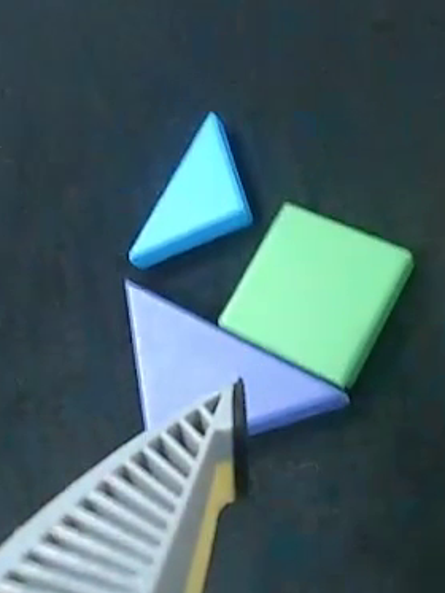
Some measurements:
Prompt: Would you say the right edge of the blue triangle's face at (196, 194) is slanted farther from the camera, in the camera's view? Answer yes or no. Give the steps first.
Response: Normal (right, down, forward): x=-0.37, y=-0.33, z=-0.87
Result: No

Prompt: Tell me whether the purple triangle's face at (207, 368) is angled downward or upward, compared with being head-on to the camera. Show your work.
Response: Normal (right, down, forward): x=-0.35, y=-0.35, z=-0.87
Result: Upward

